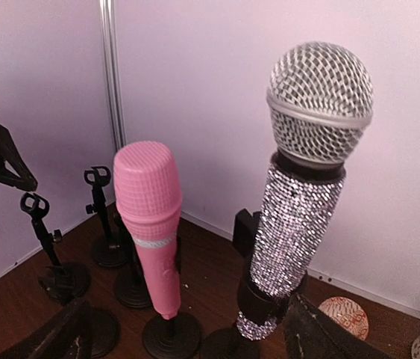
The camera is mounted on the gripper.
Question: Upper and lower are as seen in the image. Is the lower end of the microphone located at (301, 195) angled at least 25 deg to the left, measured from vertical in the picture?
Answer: No.

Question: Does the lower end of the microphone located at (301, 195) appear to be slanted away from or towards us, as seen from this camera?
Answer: Away.

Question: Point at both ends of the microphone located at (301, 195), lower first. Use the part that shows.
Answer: (244, 338) and (331, 43)

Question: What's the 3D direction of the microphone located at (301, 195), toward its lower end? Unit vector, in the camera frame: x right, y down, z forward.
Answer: x=-0.03, y=0.83, z=0.56

